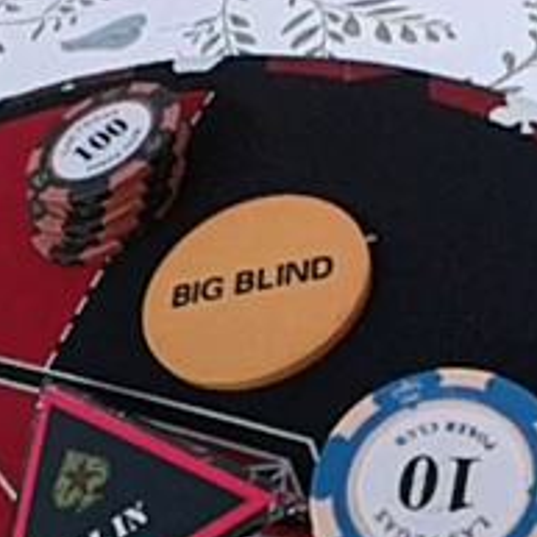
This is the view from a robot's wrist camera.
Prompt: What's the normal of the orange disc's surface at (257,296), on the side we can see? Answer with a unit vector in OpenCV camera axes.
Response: [-0.33, -0.61, -0.72]

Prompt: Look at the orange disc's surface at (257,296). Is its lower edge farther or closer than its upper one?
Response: closer

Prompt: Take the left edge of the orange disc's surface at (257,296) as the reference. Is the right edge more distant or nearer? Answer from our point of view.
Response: nearer

